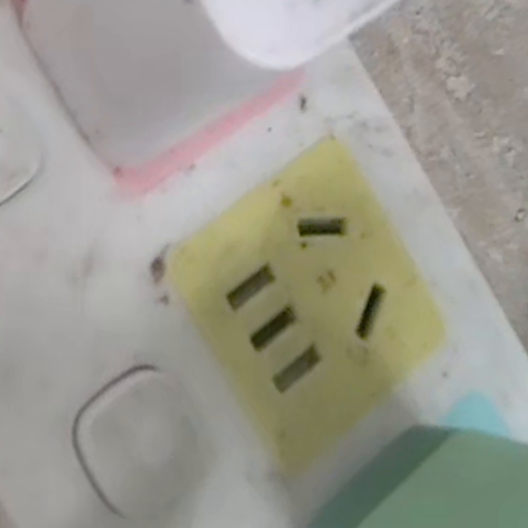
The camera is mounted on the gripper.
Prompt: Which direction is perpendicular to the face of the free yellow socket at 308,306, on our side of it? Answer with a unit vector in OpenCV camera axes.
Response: [0.40, -0.05, -0.91]

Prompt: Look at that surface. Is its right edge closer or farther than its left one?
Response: Farther

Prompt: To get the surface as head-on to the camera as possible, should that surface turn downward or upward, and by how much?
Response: Turn it down by 1 deg

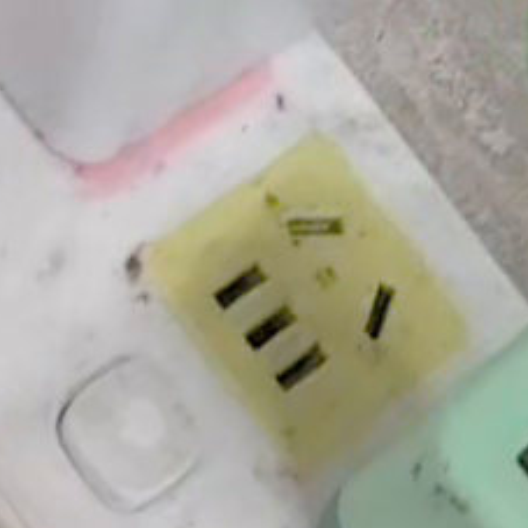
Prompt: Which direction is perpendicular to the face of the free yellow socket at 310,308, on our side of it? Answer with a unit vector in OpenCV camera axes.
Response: [0.30, -0.40, -0.87]

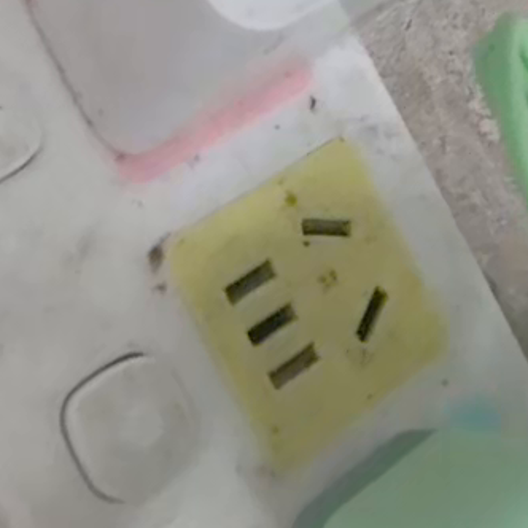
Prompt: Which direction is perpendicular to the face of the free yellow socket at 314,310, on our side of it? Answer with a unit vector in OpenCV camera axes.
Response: [0.39, -0.10, -0.92]

